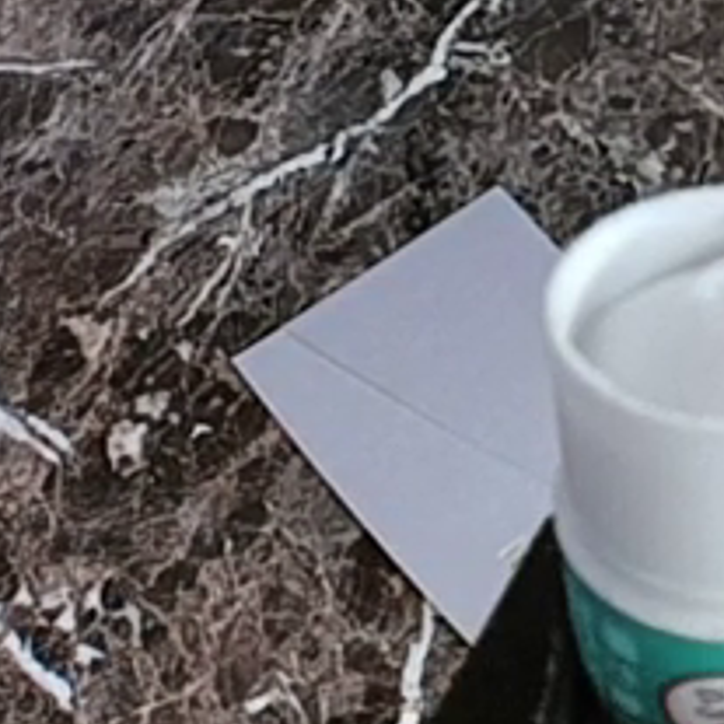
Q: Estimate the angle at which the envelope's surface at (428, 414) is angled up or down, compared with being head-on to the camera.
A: Up by 19°.
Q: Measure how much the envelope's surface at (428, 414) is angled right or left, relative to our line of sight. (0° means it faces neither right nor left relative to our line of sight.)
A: Right by 8°.
